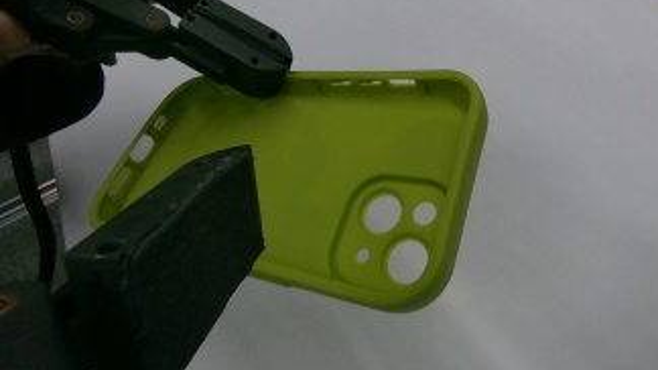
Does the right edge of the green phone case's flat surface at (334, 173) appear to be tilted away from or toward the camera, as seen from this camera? Toward the camera.
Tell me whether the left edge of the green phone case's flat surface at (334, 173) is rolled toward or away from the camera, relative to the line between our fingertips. Away from the camera.
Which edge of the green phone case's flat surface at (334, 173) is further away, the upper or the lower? The upper edge.
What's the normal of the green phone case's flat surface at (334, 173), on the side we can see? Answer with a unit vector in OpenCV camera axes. (-0.53, -0.41, -0.74)
